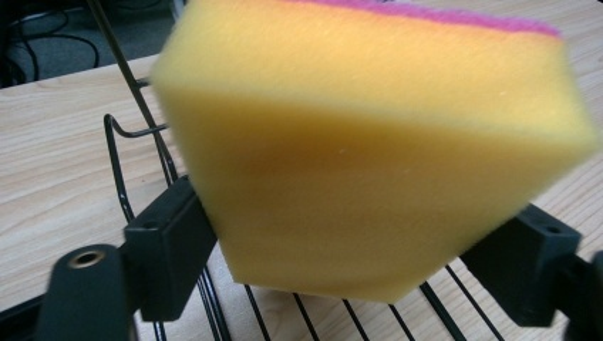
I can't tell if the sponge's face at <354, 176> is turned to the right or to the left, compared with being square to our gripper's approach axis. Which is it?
Left.
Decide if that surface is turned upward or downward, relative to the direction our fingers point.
Down.
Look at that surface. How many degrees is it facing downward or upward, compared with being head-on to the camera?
55 degrees down.
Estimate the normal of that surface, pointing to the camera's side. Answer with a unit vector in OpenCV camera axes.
[-0.12, 0.80, -0.58]
